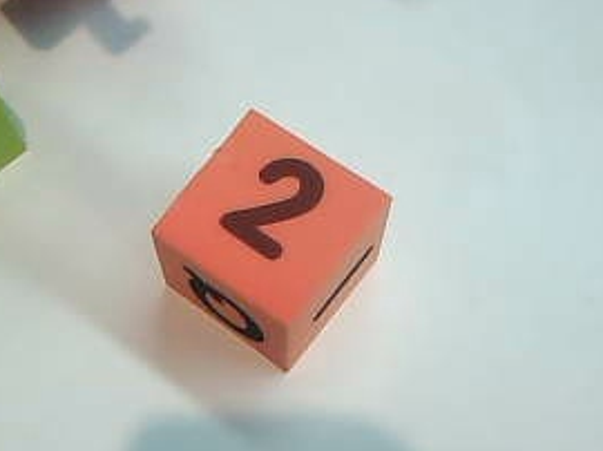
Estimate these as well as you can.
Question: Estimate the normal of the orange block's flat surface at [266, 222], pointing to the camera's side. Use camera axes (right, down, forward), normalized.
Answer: (0.02, -0.37, -0.93)

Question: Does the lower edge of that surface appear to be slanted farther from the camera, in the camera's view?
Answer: no

